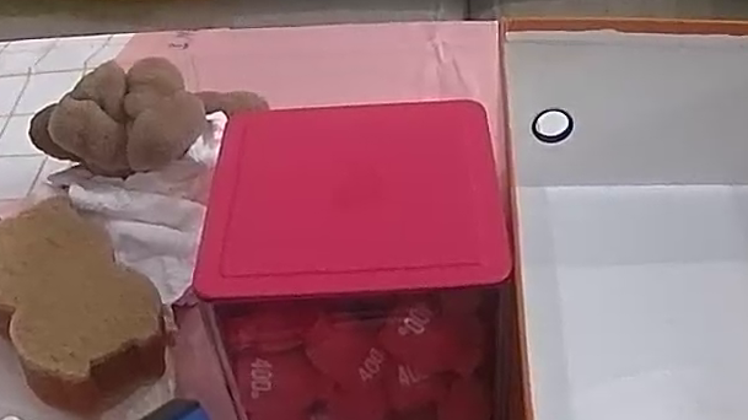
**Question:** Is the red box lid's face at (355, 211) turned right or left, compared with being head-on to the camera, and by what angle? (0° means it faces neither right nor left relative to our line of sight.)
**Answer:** 7° left

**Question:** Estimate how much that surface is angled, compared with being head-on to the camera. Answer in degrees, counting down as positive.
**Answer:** -49

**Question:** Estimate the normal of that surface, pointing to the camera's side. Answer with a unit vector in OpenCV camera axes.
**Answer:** (-0.06, -0.75, -0.66)

